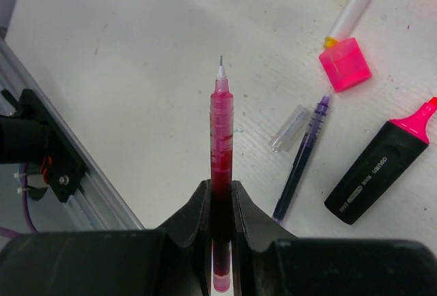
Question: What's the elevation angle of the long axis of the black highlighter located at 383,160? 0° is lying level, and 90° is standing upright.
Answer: 2°.

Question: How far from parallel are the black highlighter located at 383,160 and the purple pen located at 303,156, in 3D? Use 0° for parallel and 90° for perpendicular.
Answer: 14°.

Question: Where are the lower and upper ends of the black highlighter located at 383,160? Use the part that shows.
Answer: 336,216 and 436,97

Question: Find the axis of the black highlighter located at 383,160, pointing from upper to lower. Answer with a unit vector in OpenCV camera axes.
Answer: [-0.49, 0.81, 0.34]

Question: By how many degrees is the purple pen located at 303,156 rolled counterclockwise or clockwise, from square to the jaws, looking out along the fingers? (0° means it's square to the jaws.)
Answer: 23° CW.

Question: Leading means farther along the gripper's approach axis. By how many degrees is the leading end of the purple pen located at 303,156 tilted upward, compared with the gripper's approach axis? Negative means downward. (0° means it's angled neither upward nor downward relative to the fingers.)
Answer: 52

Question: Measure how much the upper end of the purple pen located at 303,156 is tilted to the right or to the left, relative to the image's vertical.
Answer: 22° right.

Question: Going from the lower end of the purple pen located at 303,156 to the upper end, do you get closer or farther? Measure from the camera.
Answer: Closer.

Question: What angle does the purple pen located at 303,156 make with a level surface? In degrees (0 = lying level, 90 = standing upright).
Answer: 1°.

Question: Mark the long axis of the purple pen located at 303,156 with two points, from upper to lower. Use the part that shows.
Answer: 330,89 and 276,221

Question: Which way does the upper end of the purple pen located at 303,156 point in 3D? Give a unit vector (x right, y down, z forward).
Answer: [0.31, -0.92, -0.22]

